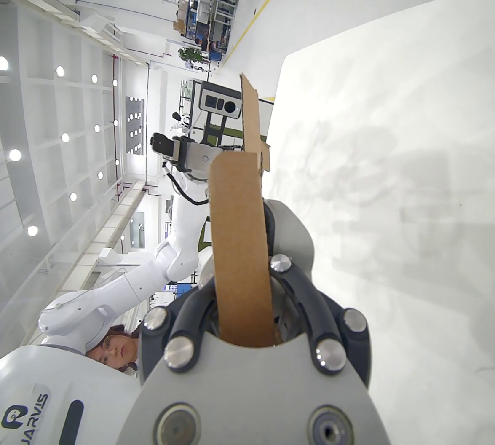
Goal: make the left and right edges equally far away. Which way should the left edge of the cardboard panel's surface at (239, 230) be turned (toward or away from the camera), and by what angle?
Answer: turn it away from the camera by 1 deg
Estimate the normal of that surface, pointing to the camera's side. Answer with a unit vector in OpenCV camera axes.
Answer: (0.05, -0.14, -0.99)
